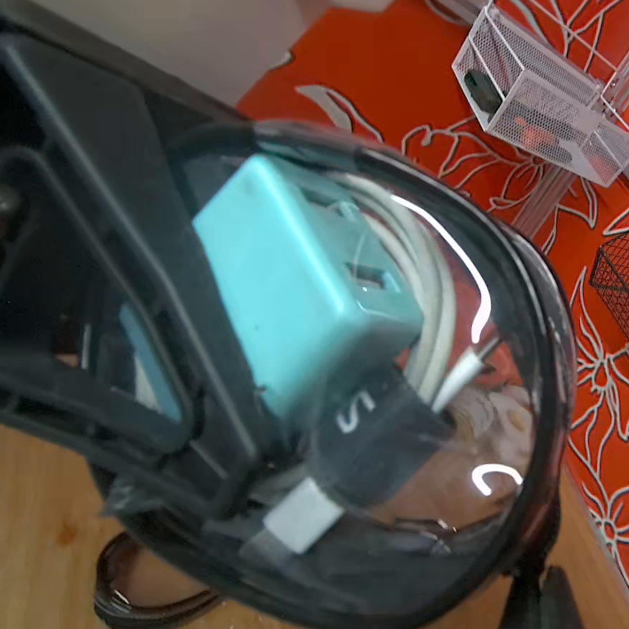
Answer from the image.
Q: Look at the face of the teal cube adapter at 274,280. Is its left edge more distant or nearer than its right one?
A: more distant
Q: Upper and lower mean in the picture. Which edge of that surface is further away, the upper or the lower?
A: upper
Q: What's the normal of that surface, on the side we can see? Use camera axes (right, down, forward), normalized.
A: (-0.65, -0.09, -0.75)
